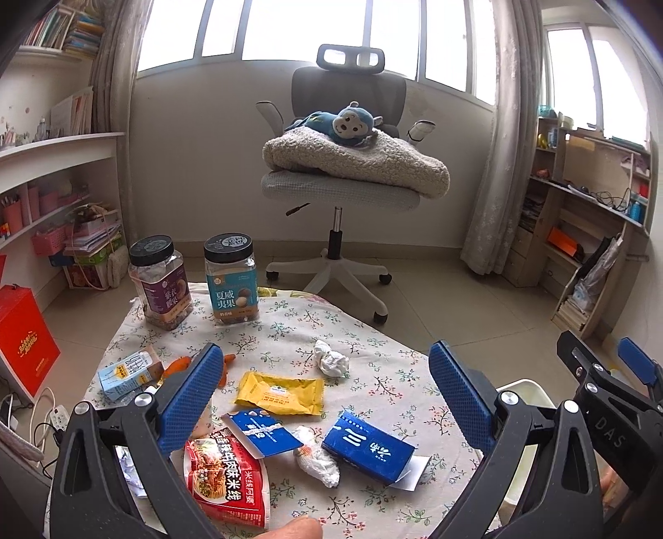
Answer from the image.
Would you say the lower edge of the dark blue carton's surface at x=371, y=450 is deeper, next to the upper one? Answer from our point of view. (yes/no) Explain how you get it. Normal (right, down, forward): x=0.07, y=-0.87, z=-0.48
Result: no
